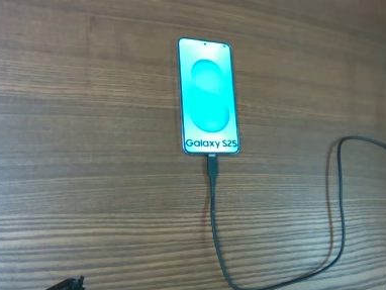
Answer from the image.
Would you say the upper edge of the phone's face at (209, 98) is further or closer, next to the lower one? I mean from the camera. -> Further.
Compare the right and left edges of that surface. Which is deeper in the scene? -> Right.
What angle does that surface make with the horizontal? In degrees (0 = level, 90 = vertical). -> 2 degrees.
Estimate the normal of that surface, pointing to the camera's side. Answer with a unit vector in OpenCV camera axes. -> (0.22, -0.25, -0.94)
